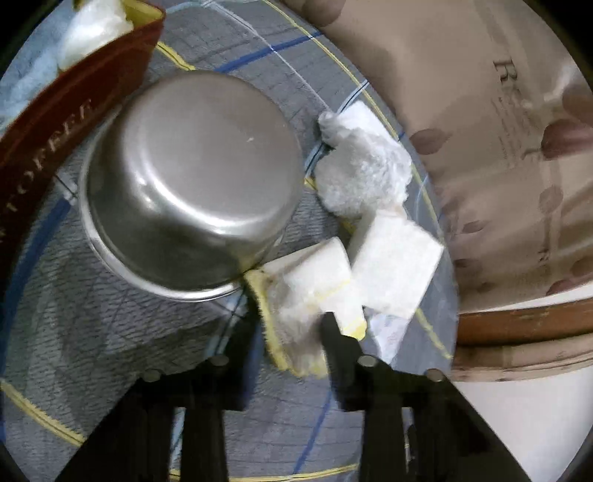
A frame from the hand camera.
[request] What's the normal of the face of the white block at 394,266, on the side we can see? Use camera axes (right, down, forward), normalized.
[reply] x=0.04, y=0.06, z=-1.00
